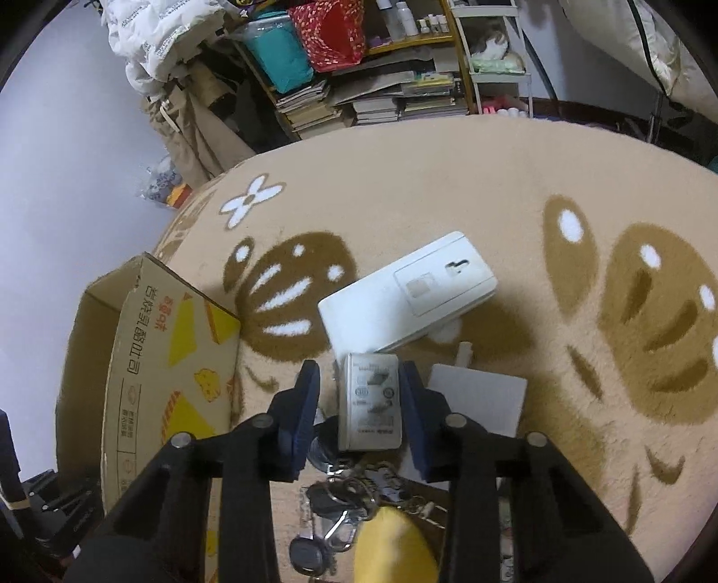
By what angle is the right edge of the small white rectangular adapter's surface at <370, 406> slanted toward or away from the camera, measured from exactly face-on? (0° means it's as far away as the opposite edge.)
2° toward the camera
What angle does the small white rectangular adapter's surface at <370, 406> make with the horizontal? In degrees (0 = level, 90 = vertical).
18°
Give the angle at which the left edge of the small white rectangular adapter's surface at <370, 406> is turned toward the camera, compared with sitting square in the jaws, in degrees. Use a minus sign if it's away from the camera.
-5
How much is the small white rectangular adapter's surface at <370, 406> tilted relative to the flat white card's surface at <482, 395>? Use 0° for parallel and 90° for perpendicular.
17°
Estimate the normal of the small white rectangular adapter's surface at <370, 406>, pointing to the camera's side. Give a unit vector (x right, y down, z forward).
x=-0.07, y=-0.41, z=-0.91
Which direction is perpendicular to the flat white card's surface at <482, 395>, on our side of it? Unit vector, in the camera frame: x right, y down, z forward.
x=-0.35, y=-0.46, z=-0.82
